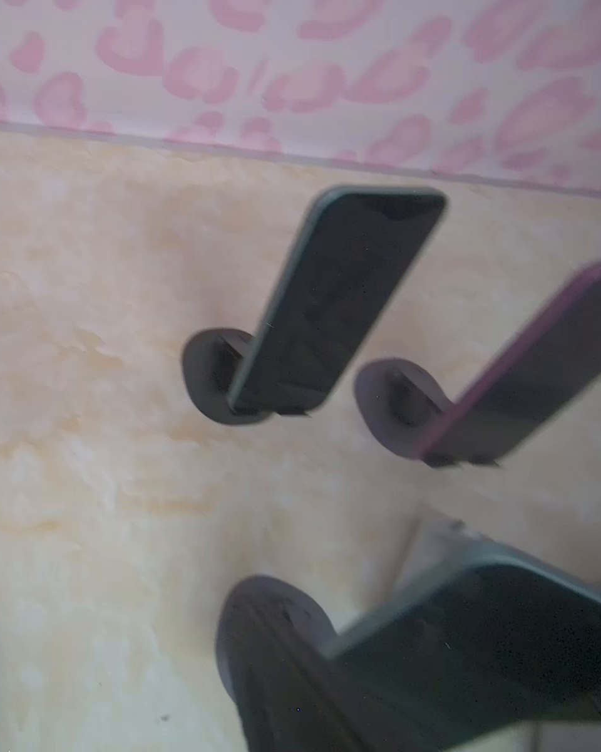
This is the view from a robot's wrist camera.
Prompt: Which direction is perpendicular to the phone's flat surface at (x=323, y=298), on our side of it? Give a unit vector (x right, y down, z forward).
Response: [0.45, 0.65, -0.61]

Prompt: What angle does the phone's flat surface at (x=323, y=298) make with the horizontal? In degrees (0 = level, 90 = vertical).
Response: 65 degrees

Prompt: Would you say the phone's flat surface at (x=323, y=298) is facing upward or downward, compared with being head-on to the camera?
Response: down

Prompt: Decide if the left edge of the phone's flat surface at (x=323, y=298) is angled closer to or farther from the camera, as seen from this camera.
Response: closer

